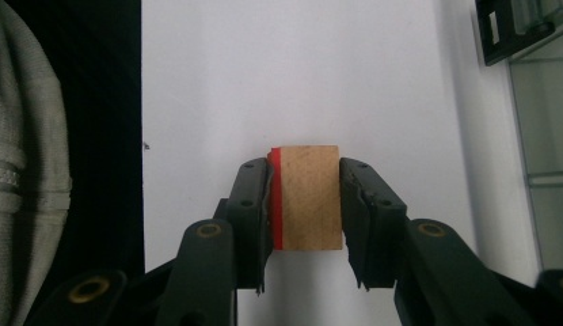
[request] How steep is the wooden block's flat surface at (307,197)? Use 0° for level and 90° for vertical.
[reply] 3°
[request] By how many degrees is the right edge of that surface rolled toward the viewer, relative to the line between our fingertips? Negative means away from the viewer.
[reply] 0
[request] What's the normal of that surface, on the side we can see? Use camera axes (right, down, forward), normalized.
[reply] x=0.01, y=-0.05, z=-1.00
